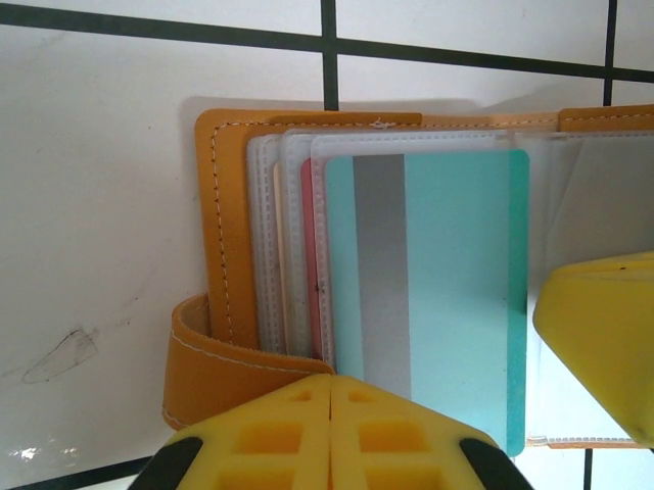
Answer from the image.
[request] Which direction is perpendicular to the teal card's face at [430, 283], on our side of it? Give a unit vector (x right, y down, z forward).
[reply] [0.25, 0.12, -0.96]
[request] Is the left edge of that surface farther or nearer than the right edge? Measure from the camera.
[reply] nearer
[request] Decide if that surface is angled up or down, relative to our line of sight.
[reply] down
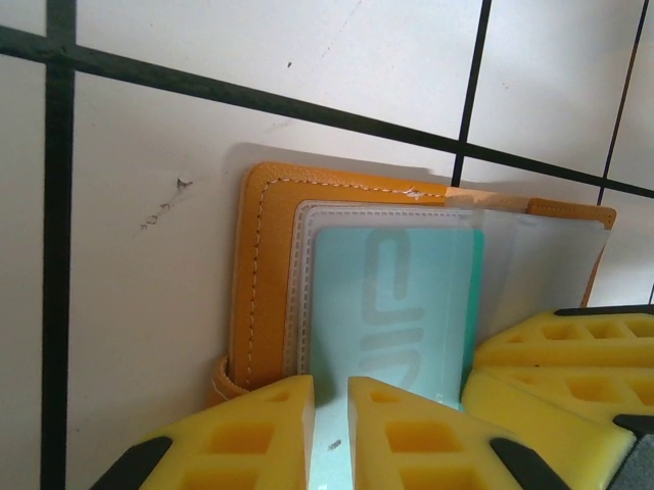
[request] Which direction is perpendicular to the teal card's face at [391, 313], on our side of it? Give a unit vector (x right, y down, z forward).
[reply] [0.50, 0.13, -0.86]
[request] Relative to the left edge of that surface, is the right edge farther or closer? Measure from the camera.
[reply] farther
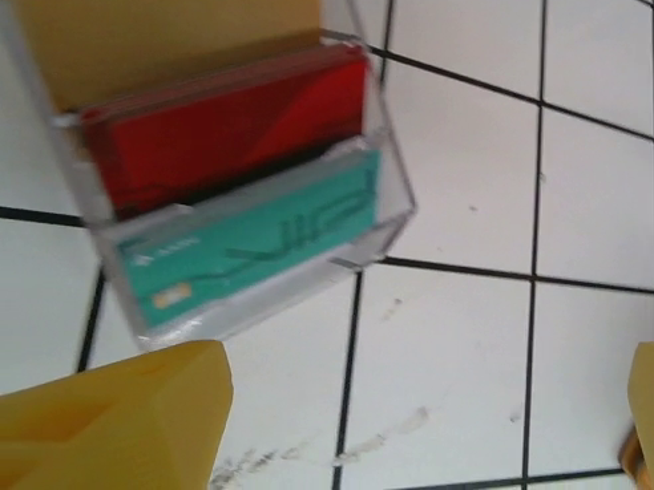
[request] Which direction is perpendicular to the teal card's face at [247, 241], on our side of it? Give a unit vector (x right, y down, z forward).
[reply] [0.46, 0.38, -0.80]
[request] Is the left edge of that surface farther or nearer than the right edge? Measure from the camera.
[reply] nearer
